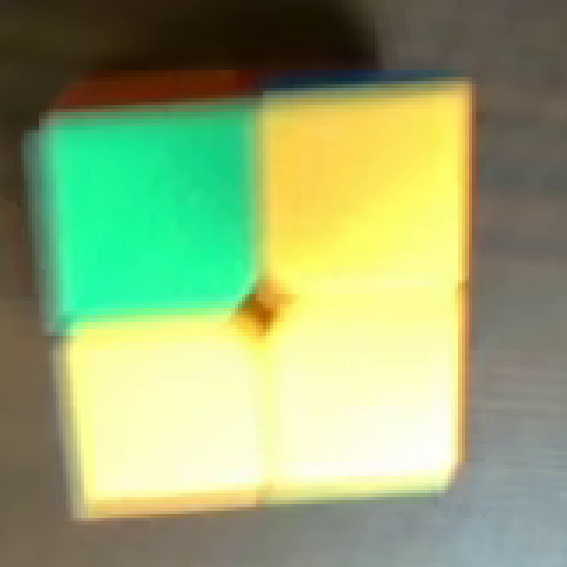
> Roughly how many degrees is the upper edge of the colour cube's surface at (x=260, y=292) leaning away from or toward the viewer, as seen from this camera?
toward the viewer by 13°
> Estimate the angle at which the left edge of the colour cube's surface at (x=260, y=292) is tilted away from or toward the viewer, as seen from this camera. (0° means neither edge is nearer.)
toward the viewer by 8°
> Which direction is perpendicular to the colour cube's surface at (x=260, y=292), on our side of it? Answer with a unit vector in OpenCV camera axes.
(0.15, 0.21, -0.97)
